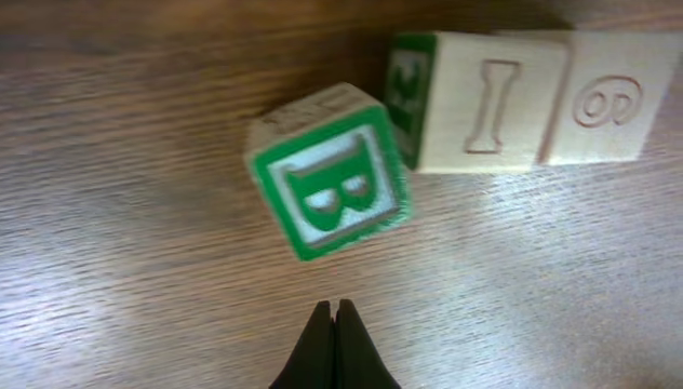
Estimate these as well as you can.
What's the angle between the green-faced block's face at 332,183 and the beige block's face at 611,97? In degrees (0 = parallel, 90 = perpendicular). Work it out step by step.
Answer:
Normal (right, down, forward): x=0.18, y=0.39, z=-0.91
Other normal: x=0.19, y=0.39, z=-0.90
Result: 1°
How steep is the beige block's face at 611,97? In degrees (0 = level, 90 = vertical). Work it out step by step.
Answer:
Normal (right, down, forward): x=0.19, y=0.39, z=-0.90
Up: x=0.20, y=0.41, z=-0.89
Result: 1°
